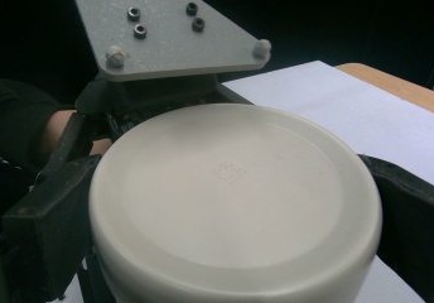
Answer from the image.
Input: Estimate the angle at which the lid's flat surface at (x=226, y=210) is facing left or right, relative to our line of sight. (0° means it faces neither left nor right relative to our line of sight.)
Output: Right by 4 degrees
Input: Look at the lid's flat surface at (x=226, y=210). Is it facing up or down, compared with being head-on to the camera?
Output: Up
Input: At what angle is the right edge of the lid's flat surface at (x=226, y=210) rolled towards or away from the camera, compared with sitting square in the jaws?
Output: Towards the camera by 1 degree
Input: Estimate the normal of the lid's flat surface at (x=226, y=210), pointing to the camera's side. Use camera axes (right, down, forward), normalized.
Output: x=0.03, y=-0.76, z=-0.65
